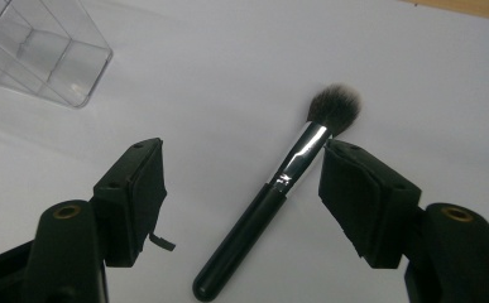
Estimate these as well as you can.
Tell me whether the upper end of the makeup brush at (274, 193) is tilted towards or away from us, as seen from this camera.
Away
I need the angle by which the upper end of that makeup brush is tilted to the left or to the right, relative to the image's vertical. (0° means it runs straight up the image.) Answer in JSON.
{"direction": "right", "degrees": 36}
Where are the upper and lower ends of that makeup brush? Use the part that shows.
(349, 88) and (197, 298)
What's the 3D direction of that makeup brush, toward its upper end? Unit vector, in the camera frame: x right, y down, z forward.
(0.59, -0.78, 0.19)
